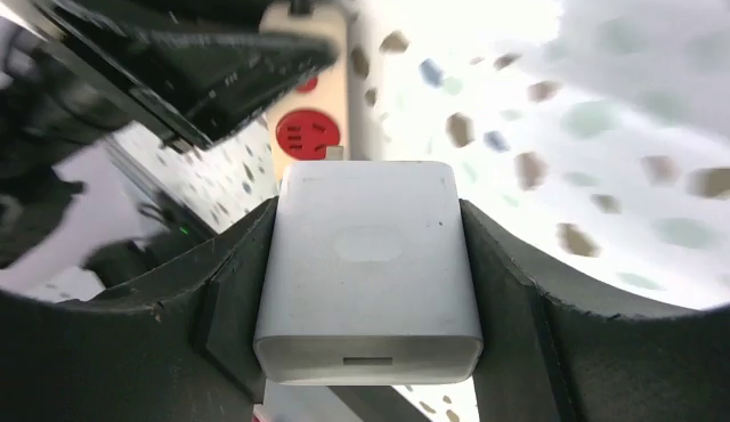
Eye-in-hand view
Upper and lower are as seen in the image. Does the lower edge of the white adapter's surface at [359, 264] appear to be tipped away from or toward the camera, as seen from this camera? Toward
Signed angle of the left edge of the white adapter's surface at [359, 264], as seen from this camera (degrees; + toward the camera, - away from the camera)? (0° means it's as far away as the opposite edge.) 0
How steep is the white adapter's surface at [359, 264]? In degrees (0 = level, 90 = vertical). 81 degrees
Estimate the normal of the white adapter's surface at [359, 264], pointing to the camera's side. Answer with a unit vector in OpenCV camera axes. (0.01, -0.57, -0.82)
